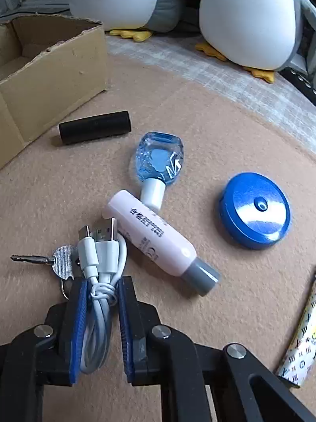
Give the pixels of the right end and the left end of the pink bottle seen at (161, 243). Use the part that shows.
(211, 289) and (110, 198)
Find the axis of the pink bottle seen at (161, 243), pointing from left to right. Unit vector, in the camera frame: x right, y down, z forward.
x=0.76, y=0.64, z=-0.14
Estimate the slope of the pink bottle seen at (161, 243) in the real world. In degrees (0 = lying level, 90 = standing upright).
6 deg
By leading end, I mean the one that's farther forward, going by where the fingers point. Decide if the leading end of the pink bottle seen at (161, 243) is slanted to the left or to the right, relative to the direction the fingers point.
left
